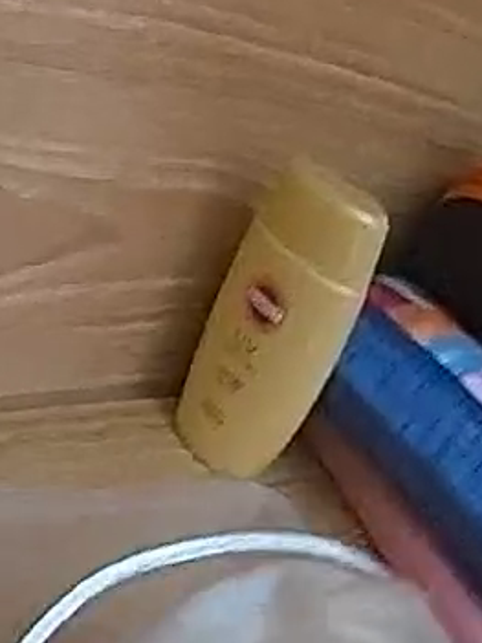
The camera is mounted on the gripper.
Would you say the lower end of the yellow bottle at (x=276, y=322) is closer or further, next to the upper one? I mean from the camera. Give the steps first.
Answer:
Ends: lower (x=212, y=466); upper (x=335, y=176)
Axis, upper to lower (right, down, forward): (-0.38, 0.85, 0.37)
Result: Further
